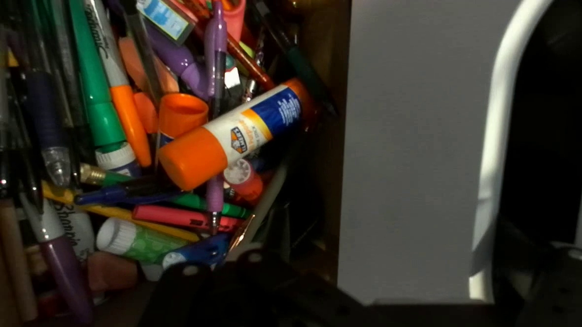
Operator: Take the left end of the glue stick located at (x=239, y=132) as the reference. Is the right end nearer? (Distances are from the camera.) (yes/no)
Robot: no
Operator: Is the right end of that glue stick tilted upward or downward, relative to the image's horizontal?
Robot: up
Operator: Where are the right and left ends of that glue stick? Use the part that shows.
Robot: (x=307, y=91) and (x=168, y=174)
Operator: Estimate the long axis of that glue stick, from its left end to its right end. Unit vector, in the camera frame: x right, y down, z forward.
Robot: [0.71, -0.51, 0.48]
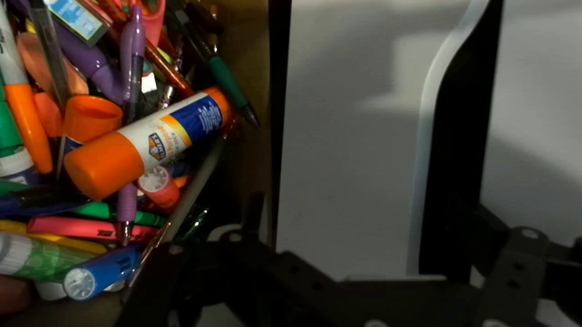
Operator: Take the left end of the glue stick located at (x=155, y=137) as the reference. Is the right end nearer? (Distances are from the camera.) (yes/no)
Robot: no
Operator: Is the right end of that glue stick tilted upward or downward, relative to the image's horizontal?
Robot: up
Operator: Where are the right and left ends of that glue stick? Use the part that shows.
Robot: (x=225, y=97) and (x=74, y=183)
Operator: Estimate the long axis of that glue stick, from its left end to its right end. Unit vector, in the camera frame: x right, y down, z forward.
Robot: [0.55, -0.51, 0.66]
